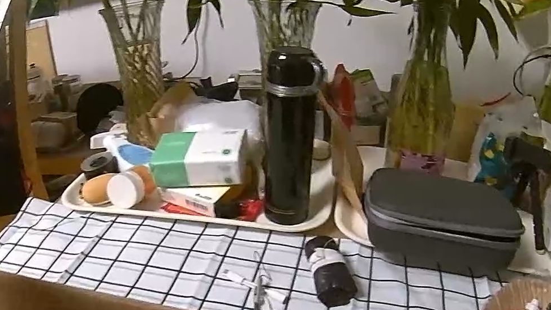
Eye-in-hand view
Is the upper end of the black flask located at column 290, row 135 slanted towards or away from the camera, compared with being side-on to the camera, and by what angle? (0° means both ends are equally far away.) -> 25 degrees towards the camera.
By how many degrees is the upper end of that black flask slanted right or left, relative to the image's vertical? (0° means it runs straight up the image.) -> 3 degrees right.
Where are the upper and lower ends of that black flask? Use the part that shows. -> column 294, row 46 and column 284, row 224
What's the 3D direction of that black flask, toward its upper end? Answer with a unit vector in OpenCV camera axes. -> x=0.04, y=-0.89, z=-0.45
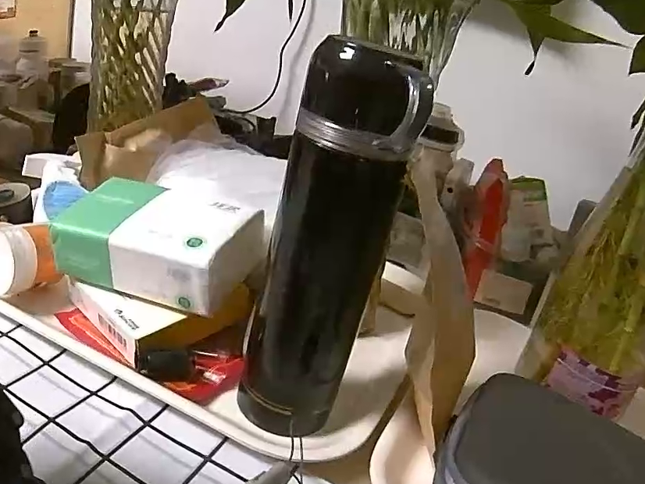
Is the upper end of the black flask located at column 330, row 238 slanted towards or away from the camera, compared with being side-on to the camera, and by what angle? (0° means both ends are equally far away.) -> 28 degrees towards the camera.
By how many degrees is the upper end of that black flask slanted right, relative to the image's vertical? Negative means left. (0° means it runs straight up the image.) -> 14
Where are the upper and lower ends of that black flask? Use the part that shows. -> column 374, row 42 and column 279, row 435
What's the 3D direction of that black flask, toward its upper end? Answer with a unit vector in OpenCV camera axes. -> x=0.21, y=-0.88, z=-0.43
